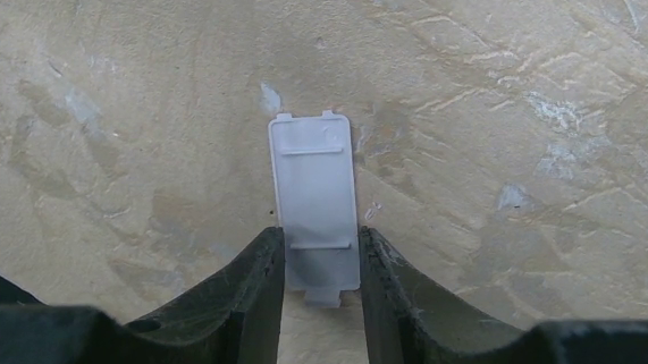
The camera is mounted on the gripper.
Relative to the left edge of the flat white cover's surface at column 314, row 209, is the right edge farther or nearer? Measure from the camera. Nearer
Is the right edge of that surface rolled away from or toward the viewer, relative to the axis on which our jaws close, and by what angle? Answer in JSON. {"direction": "toward", "degrees": 7}
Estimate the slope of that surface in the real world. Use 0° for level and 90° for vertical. 1°
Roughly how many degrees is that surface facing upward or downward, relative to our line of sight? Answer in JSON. {"direction": "down", "degrees": 22}
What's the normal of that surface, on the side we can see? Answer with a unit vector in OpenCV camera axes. (-0.12, 0.32, -0.94)
